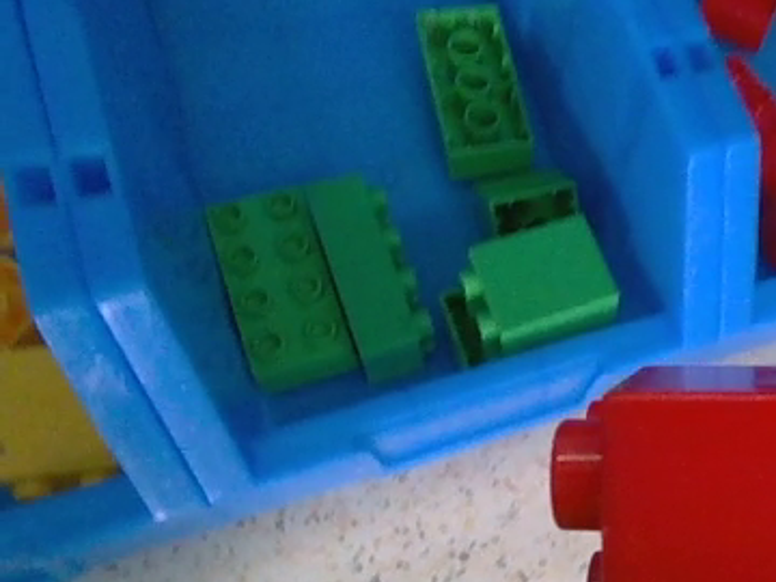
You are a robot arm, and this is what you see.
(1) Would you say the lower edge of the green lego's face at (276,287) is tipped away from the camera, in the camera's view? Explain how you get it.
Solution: Normal (right, down, forward): (-0.21, -0.34, -0.92)
Result: No
